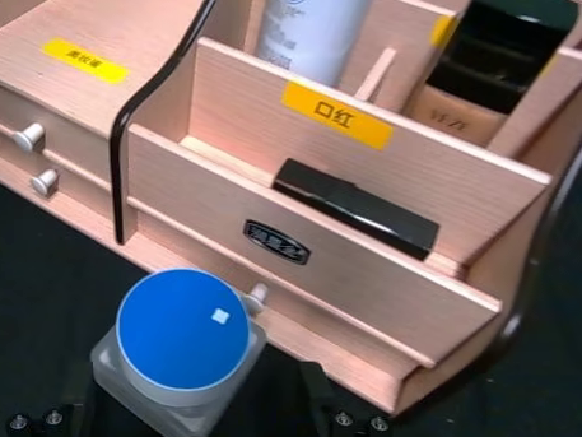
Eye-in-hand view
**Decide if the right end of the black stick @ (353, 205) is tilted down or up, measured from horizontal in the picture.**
down

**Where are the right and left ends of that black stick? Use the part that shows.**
(434, 245) and (279, 169)

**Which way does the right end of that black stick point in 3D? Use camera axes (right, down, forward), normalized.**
(0.88, 0.46, -0.09)

